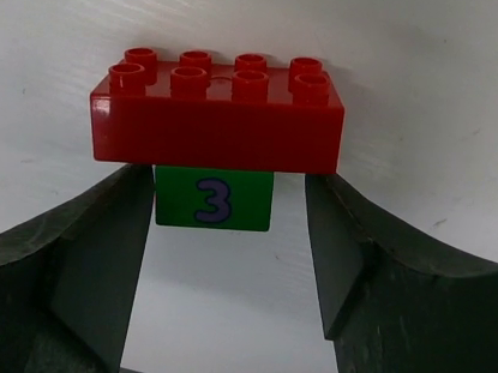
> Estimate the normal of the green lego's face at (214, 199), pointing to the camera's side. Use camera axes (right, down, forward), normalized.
[-0.01, 0.53, -0.85]
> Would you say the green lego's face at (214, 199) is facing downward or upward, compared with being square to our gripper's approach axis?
Upward
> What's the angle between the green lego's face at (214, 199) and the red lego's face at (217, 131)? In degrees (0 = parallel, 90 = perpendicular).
1°
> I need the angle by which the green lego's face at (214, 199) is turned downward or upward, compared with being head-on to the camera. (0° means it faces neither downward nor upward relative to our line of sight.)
34° downward
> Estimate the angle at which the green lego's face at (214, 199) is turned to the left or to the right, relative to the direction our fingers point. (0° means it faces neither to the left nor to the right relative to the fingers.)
1° to the left
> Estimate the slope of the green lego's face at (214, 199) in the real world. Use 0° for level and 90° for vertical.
0°
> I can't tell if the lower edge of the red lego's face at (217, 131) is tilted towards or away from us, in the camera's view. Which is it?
Away from us
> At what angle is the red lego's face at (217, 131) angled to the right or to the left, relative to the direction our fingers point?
1° to the left
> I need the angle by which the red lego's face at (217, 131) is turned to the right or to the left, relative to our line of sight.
5° to the left
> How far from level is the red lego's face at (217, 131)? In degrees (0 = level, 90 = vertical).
1°
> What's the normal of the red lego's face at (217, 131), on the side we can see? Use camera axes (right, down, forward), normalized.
[-0.01, 0.51, -0.86]
